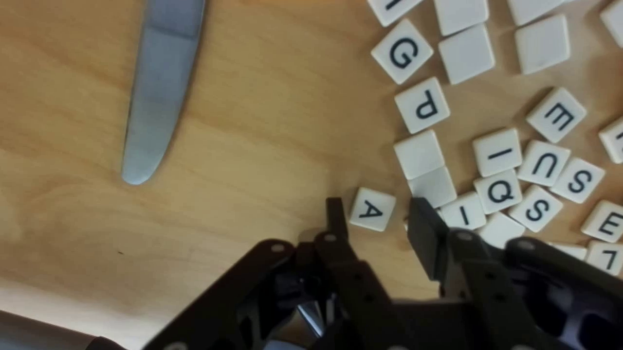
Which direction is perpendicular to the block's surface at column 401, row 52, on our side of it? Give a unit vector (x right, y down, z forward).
[-0.03, 0.35, -0.94]
